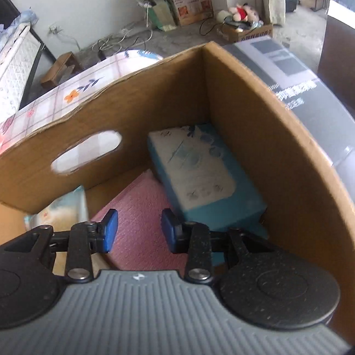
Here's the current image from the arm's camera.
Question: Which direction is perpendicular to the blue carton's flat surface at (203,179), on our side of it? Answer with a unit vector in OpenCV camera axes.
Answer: x=0.08, y=-0.53, z=-0.85

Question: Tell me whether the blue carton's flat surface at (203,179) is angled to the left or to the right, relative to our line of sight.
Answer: Right.

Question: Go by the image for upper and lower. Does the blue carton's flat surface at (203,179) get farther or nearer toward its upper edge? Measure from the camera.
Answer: Farther.

